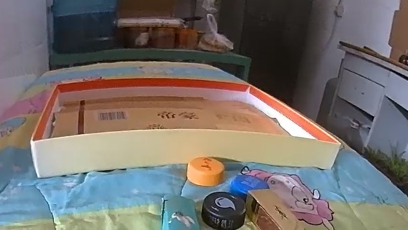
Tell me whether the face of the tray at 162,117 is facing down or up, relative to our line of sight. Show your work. Normal (right, down, forward): [0.13, -0.96, -0.25]
Result: Up.
